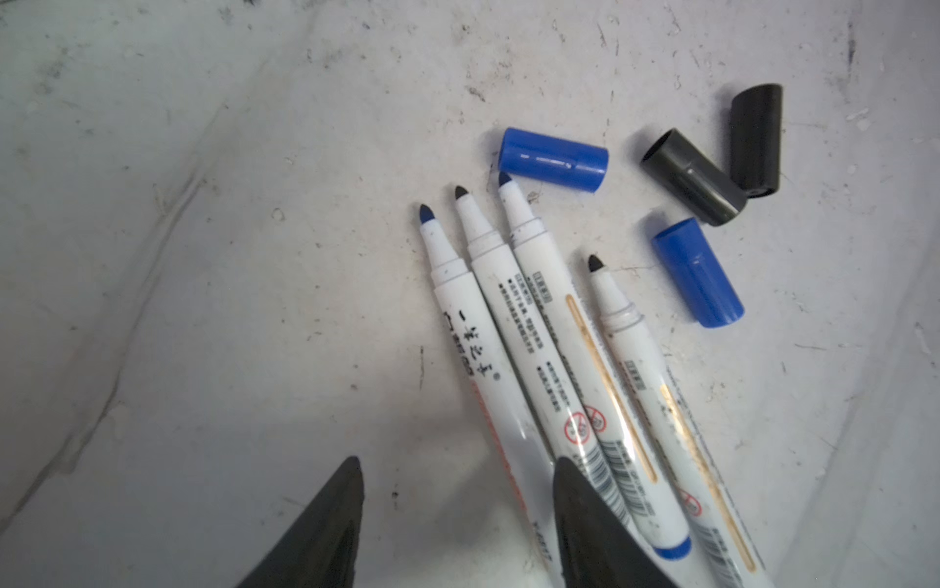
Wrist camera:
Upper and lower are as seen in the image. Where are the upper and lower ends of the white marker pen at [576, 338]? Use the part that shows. [500, 173] and [678, 559]
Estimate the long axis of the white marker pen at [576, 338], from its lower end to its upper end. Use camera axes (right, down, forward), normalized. [-0.43, -0.90, 0.03]
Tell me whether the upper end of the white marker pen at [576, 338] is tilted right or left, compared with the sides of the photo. Left
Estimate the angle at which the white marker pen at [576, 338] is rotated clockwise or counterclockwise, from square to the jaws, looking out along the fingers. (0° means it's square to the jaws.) 29° counterclockwise
